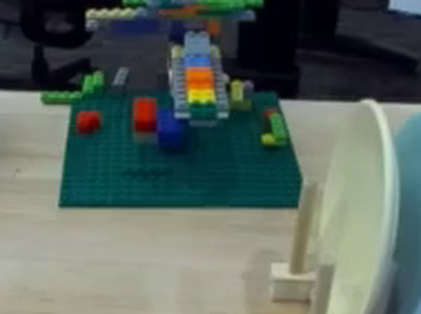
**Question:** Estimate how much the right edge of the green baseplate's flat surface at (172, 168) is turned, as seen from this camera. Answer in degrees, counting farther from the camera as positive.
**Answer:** 4

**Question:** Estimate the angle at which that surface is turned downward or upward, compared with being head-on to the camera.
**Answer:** upward by 58°

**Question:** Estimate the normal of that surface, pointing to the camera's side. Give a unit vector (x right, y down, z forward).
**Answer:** [0.06, -0.86, -0.51]

